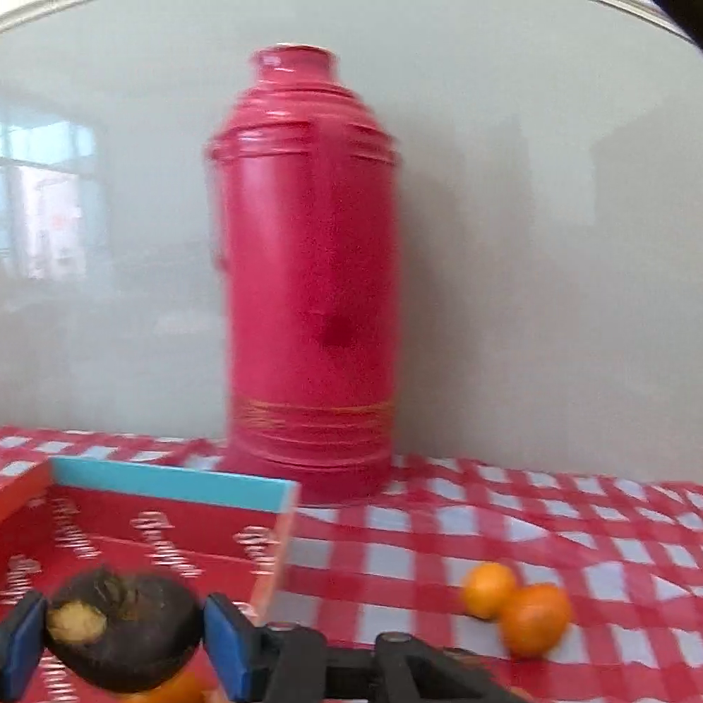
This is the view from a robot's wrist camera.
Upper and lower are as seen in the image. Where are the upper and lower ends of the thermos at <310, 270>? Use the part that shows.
<288, 44> and <305, 502>
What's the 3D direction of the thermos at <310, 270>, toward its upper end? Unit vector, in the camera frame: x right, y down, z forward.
x=0.04, y=-0.98, z=-0.20
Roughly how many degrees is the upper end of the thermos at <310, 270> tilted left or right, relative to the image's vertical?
2 degrees left
